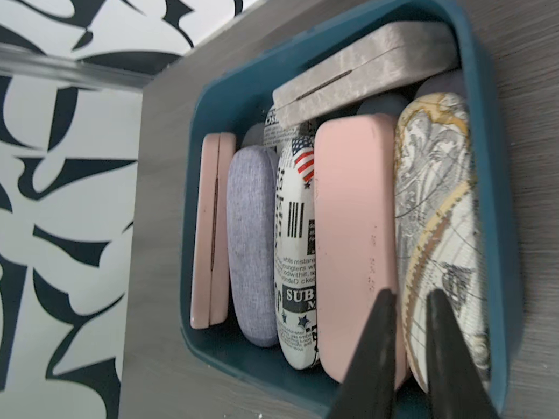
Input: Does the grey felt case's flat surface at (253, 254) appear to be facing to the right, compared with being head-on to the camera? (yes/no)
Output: no
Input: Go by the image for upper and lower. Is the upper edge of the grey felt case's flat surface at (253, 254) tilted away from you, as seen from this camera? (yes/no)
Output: no
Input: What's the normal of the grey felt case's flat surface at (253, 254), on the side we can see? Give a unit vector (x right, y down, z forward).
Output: (-0.73, 0.16, -0.66)
